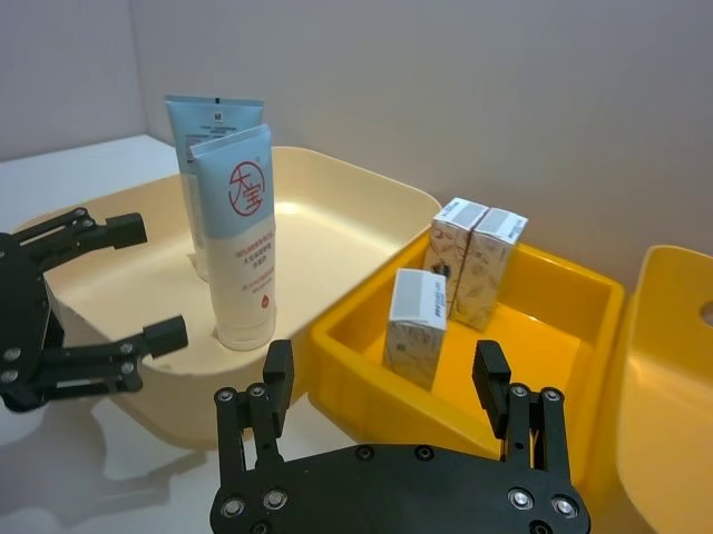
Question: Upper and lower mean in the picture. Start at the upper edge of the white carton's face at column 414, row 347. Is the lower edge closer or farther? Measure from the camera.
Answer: farther

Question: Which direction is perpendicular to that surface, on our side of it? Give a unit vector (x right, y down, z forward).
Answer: (-0.21, 0.49, -0.84)

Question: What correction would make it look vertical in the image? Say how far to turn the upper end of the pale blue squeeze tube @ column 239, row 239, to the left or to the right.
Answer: turn it 3 deg right

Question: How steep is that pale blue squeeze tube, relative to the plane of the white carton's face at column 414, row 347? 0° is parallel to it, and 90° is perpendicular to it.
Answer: 6 deg

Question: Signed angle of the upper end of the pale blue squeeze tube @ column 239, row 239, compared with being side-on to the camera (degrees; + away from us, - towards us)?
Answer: -24

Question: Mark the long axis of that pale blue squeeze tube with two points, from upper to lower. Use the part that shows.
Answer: column 234, row 124 and column 245, row 350

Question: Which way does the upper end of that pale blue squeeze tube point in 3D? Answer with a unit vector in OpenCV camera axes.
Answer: (0.07, -0.90, -0.43)

